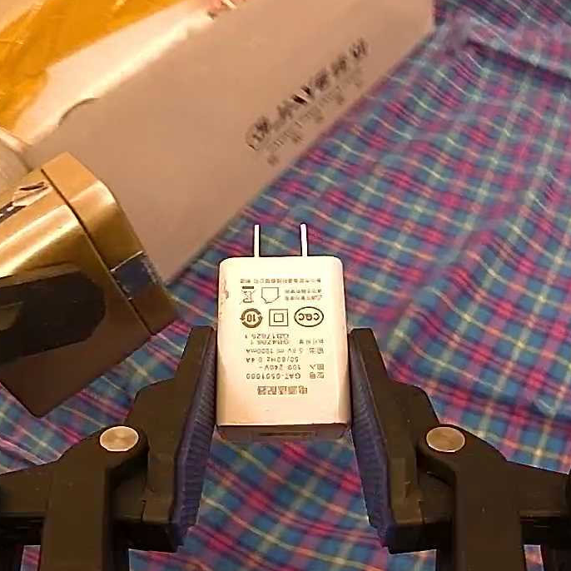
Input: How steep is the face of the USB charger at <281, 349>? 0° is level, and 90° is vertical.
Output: 9°
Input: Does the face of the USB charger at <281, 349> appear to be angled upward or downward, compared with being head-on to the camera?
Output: upward
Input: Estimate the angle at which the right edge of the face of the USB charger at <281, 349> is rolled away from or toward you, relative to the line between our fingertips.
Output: toward me by 4°
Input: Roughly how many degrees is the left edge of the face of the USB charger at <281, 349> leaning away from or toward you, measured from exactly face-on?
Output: away from me by 4°
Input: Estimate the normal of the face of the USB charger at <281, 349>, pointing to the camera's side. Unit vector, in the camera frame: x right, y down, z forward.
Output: (-0.06, -0.42, -0.91)
